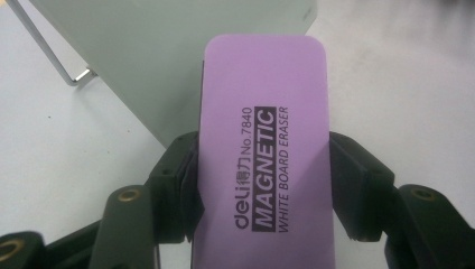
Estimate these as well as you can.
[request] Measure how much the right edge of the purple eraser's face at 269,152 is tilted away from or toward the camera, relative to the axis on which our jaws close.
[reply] 1 deg away
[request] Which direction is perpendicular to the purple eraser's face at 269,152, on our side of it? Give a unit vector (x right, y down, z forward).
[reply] x=0.02, y=-0.16, z=-0.99
